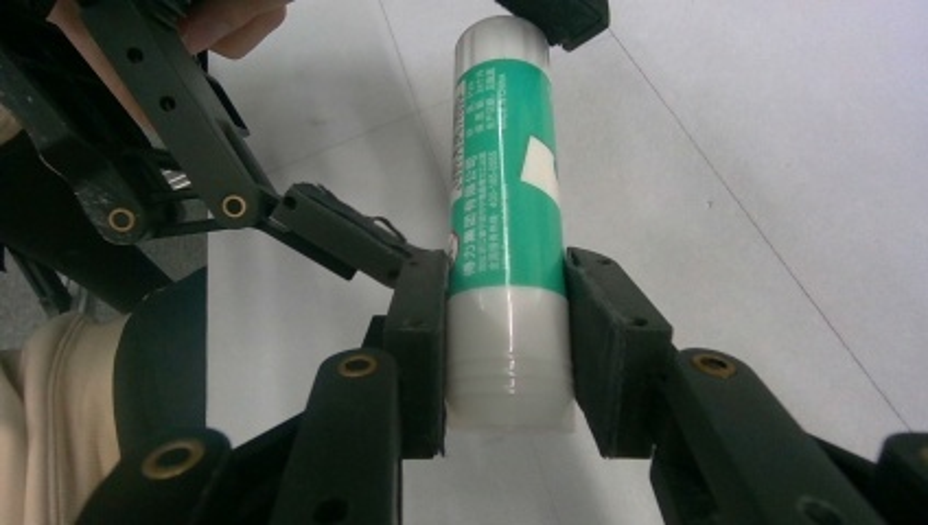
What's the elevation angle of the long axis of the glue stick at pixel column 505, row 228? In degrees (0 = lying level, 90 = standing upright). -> 6°
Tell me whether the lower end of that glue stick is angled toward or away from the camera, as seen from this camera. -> toward
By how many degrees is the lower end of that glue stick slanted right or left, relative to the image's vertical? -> right by 2°
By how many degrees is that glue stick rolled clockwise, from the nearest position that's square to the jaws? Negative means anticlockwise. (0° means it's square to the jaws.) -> 0
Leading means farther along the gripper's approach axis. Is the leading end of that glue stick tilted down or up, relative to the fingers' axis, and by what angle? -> up by 50°
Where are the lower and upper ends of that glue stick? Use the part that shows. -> column 513, row 427 and column 497, row 18
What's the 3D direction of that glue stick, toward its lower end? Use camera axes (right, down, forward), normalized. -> [0.00, 0.93, -0.37]
